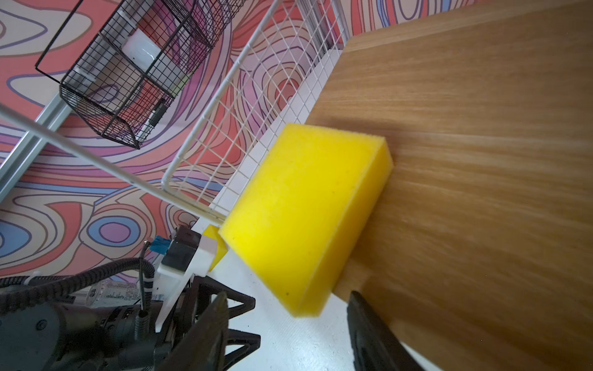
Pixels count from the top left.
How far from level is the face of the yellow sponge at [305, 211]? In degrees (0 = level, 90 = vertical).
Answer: 1°
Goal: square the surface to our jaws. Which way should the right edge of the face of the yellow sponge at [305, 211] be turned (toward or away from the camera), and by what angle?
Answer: Turn it 34° away from the camera
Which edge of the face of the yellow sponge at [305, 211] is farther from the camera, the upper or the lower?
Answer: Upper
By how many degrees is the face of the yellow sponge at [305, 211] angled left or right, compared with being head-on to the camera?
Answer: 31° left
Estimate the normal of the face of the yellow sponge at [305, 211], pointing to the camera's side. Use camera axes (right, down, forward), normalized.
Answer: [-0.52, -0.44, -0.73]
